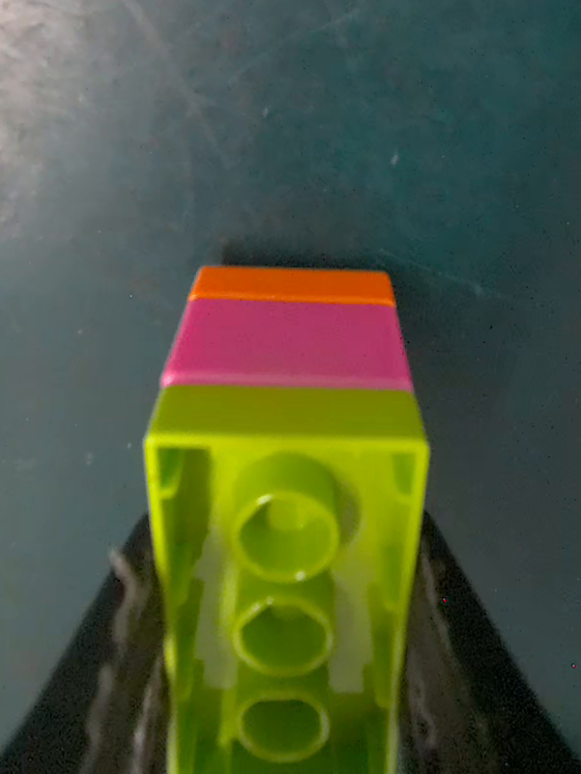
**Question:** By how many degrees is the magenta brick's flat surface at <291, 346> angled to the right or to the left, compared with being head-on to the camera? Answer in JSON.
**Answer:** {"direction": "right", "degrees": 4}

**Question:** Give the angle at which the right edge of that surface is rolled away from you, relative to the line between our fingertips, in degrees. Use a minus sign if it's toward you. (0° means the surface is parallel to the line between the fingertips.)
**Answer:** 1

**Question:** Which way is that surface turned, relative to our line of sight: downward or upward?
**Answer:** up

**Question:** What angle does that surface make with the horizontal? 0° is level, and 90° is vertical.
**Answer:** 89°

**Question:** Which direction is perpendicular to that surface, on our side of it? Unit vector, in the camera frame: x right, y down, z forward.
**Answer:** [0.04, -0.79, -0.61]

